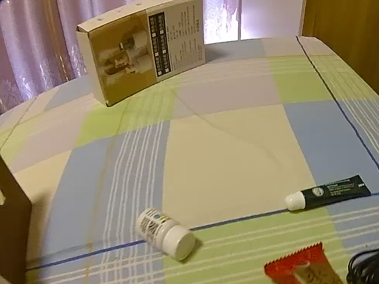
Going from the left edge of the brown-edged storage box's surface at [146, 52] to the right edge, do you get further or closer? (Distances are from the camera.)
Further

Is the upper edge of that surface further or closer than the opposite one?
Closer

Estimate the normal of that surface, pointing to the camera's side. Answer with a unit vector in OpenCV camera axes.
[0.51, 0.45, -0.73]

